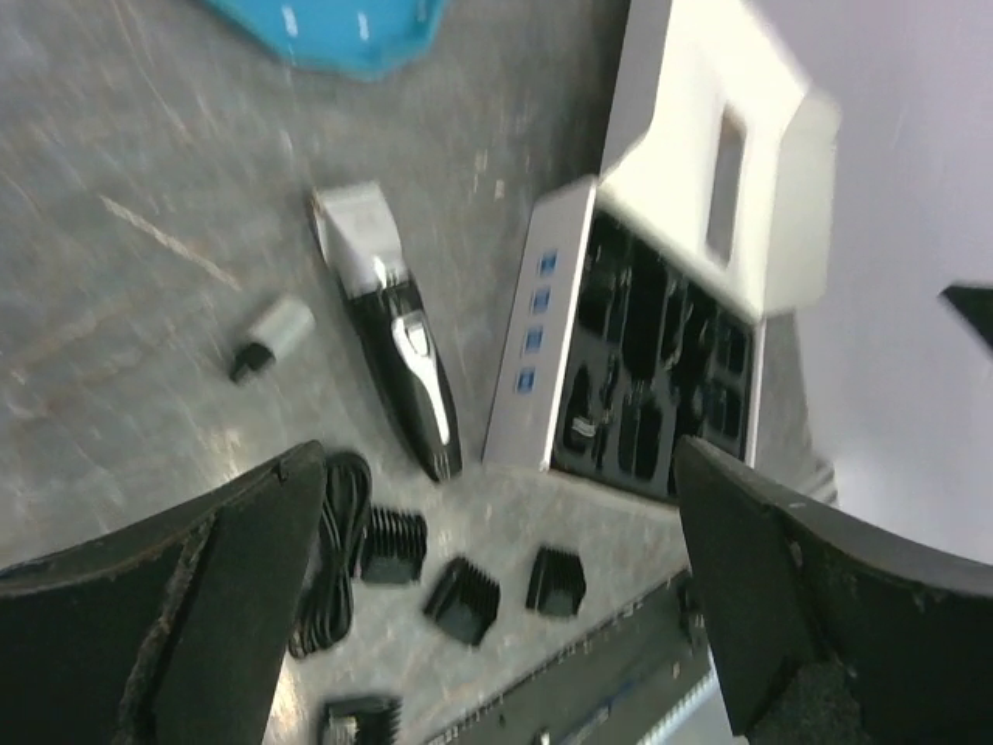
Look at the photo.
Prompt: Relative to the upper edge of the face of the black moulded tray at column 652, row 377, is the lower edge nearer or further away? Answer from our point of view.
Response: Nearer.

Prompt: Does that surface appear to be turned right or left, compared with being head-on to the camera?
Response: Right.

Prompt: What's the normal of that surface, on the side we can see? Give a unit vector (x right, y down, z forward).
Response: (0.66, -0.11, -0.74)

